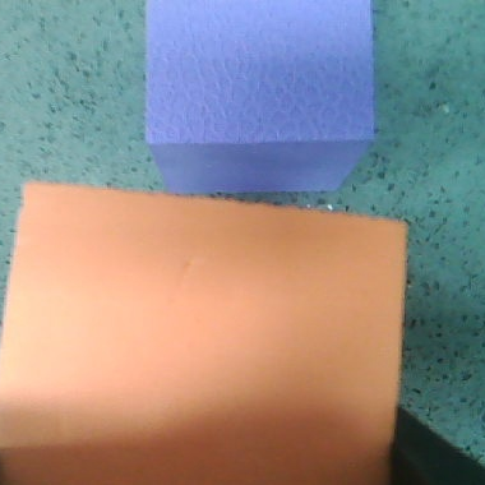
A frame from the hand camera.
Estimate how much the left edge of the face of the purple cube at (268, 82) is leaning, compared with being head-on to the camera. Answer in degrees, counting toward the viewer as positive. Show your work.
Normal (right, down, forward): [0.01, -0.17, -0.99]
Result: 2

